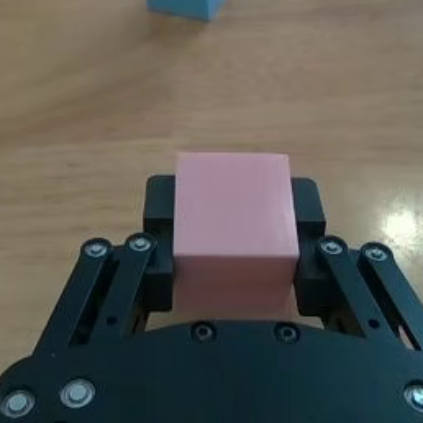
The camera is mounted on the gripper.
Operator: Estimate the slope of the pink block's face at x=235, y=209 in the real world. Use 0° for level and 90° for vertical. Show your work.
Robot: Normal (right, down, forward): x=0.04, y=-0.64, z=-0.77
Up: x=-0.04, y=-0.55, z=-0.84
Result: 8 degrees
